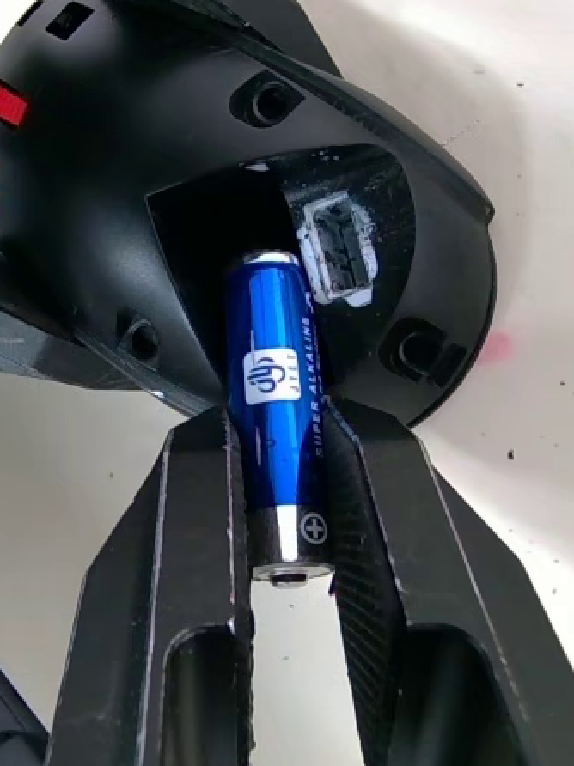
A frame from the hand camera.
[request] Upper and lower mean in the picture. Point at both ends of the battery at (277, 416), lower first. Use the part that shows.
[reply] (288, 585) and (266, 251)
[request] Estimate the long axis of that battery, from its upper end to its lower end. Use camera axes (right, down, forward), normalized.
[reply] x=0.06, y=0.89, z=-0.45
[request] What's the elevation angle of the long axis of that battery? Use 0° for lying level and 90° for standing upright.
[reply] 24°
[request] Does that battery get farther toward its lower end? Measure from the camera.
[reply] no
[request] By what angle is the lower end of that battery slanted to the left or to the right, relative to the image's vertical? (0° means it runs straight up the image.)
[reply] right by 4°
